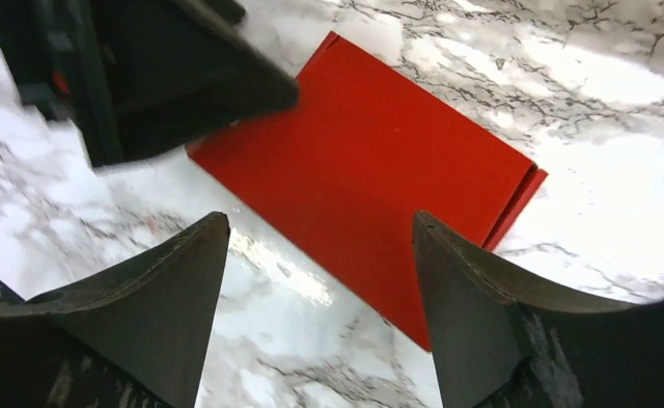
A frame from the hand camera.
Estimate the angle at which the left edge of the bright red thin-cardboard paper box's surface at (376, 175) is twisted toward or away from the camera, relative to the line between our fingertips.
Away by 3°.
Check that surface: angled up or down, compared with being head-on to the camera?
Up.
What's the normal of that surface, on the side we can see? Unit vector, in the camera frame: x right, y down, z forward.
[-0.06, -0.17, -0.98]
